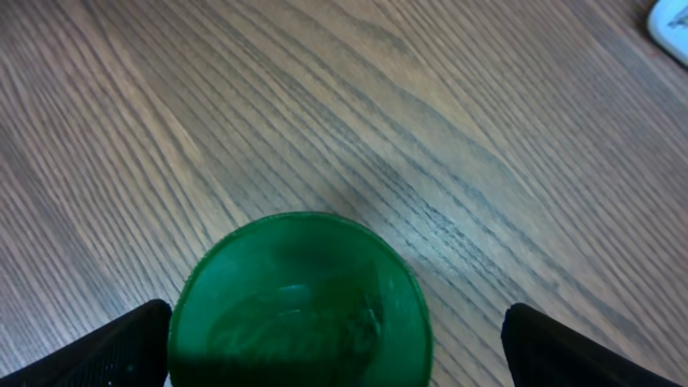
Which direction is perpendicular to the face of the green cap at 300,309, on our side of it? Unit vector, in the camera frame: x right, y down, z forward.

x=0.03, y=-0.14, z=-0.99

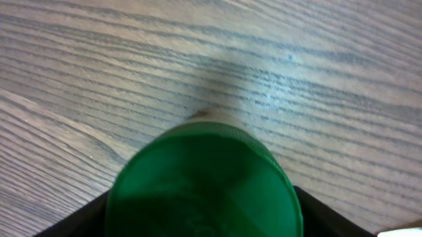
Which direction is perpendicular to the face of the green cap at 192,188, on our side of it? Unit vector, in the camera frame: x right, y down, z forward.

x=-0.01, y=-0.04, z=-1.00

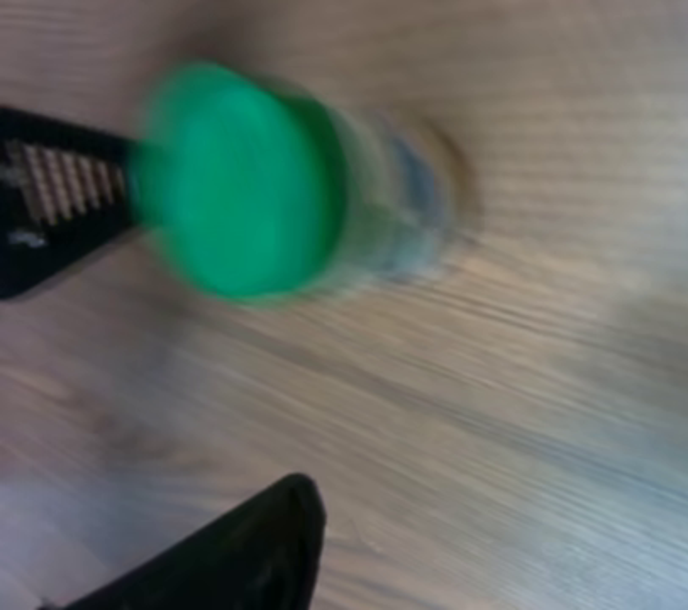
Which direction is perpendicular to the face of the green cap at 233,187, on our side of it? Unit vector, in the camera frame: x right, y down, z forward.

x=-0.64, y=0.13, z=-0.75

